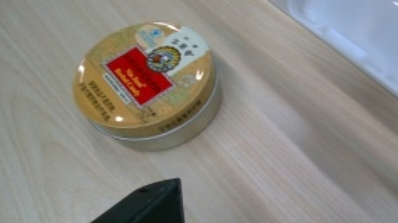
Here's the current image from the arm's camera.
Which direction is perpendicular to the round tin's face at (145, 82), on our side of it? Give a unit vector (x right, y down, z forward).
x=-0.28, y=-0.57, z=-0.77
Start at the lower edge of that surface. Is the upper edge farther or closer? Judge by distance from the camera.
farther
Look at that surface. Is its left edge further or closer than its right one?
further
